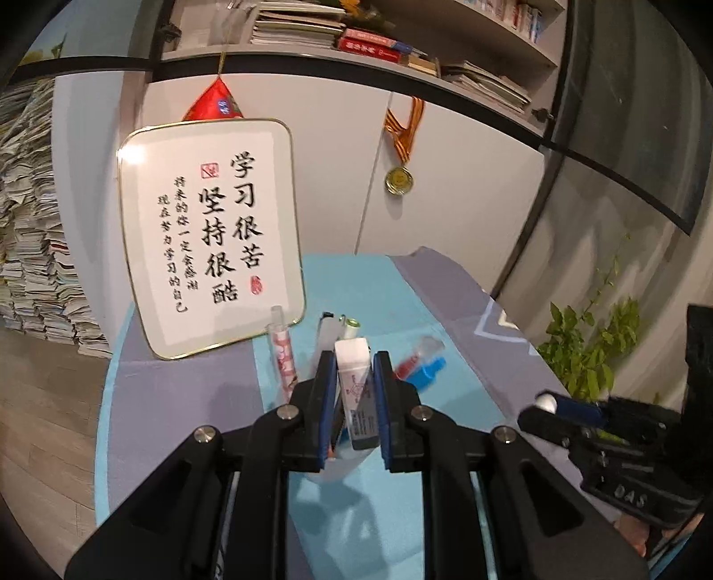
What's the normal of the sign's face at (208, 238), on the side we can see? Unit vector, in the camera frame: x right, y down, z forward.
[0.59, 0.19, -0.79]
